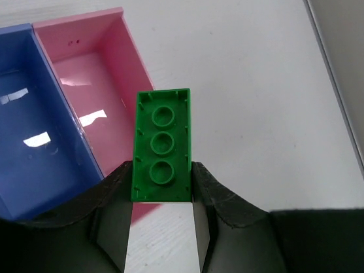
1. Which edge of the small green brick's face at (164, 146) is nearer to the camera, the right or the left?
Right
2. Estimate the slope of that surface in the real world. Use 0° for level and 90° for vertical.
40 degrees
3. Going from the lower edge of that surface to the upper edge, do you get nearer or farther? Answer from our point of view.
Farther
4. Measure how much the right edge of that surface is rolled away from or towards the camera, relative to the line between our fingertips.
8 degrees towards
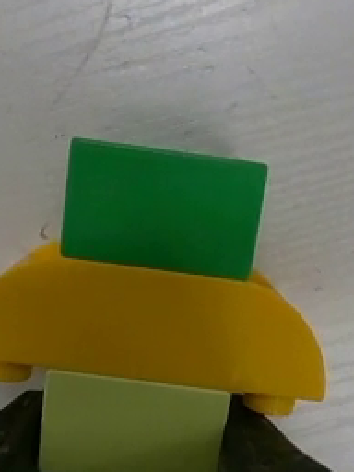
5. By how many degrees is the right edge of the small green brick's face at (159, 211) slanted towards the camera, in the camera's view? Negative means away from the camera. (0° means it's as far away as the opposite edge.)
2
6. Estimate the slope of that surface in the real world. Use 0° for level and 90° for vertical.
6 degrees
